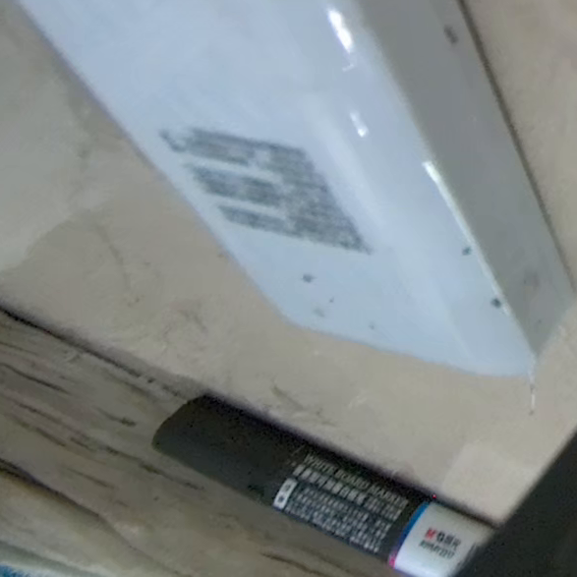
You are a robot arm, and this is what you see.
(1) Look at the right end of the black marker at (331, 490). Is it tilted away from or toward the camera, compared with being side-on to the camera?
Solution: toward
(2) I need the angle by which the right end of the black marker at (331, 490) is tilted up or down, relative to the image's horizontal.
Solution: down by 23 degrees
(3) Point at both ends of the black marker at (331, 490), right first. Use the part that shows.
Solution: (479, 553) and (164, 420)
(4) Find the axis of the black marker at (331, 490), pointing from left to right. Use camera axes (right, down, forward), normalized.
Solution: (0.76, 0.46, -0.45)
